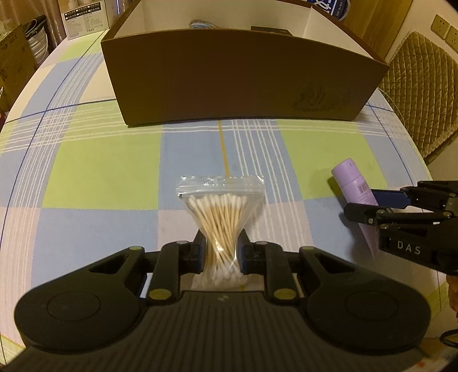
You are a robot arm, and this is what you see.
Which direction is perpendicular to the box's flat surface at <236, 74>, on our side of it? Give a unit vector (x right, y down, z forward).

x=0.16, y=0.89, z=-0.43

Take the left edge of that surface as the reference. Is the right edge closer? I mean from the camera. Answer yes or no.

No

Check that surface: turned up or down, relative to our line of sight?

Down

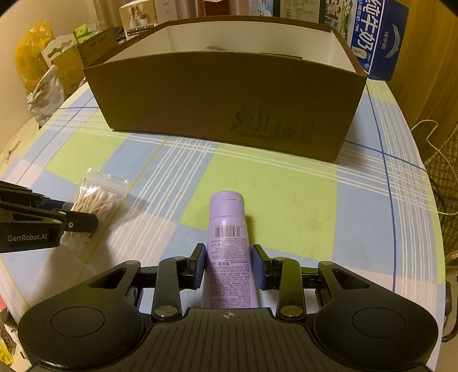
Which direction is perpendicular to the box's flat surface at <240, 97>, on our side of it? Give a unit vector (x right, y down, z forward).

x=-0.28, y=0.79, z=-0.54

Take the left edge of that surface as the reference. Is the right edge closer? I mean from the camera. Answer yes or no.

Yes

